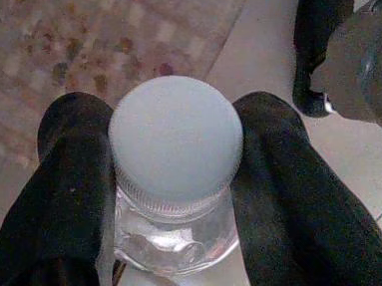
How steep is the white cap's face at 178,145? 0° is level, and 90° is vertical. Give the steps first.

Normal (right, down, forward): [0.08, -0.28, -0.96]
Up: [-0.13, 0.38, -0.92]
Result: 40°.

